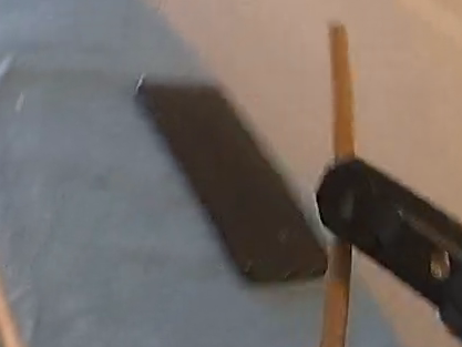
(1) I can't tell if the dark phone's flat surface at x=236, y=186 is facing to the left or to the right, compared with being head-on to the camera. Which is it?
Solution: to the right
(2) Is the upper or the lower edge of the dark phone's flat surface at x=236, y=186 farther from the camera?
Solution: the upper edge
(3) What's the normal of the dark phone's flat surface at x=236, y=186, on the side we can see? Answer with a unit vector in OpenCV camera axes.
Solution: [0.45, -0.71, -0.54]
